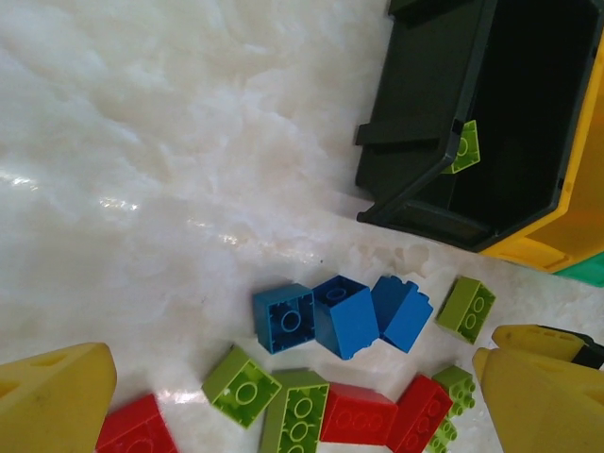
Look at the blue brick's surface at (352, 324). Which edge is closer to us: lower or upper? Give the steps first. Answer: Normal (right, down, forward): x=0.50, y=0.13, z=-0.85
Result: the upper edge
